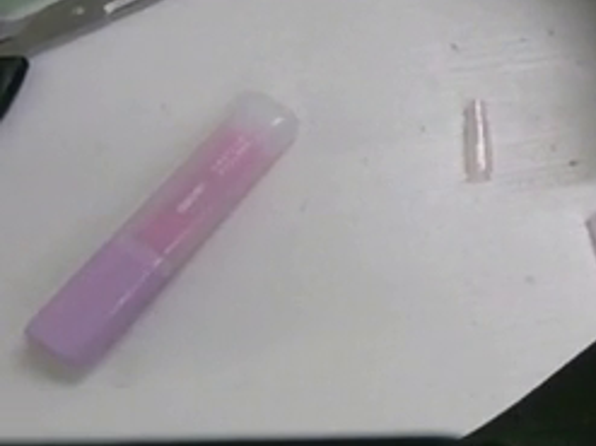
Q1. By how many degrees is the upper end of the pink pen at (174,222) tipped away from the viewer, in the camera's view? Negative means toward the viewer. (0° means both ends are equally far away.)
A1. 7

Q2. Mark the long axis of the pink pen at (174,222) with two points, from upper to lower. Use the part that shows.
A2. (279,104) and (55,355)

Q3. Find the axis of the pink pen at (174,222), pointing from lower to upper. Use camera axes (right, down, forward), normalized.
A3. (0.58, -0.80, 0.17)

